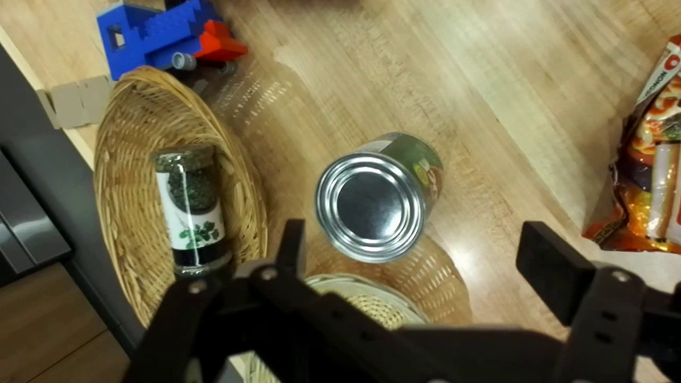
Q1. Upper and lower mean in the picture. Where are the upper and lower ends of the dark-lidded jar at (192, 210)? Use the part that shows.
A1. (181, 146) and (203, 275)

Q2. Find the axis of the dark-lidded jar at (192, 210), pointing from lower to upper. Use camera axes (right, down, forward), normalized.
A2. (-0.07, -0.97, -0.24)

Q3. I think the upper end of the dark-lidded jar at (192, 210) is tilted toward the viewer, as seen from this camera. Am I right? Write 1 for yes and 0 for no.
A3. 1

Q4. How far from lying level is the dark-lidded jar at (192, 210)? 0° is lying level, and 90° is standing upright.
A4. 2 deg

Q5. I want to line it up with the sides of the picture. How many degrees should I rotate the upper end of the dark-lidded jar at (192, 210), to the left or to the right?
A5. turn it right by 9 deg

